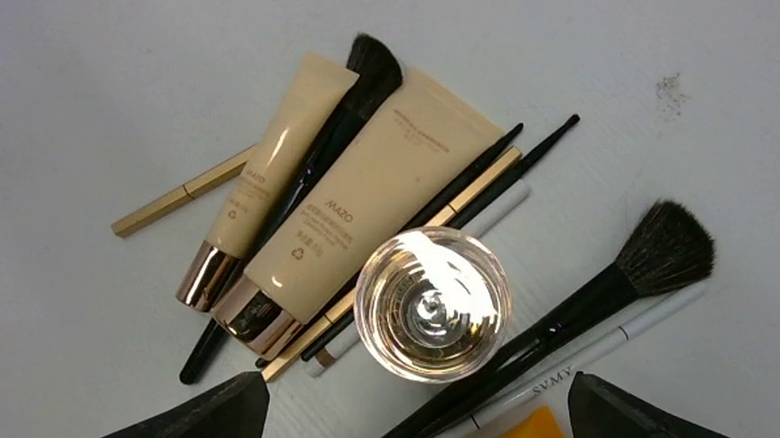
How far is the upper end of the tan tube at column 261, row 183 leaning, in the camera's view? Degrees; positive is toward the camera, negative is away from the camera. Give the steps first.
Ends: upper column 336, row 59; lower column 188, row 305
Axis, lower to upper (right, down, forward): (0.51, -0.85, 0.15)
Result: -5
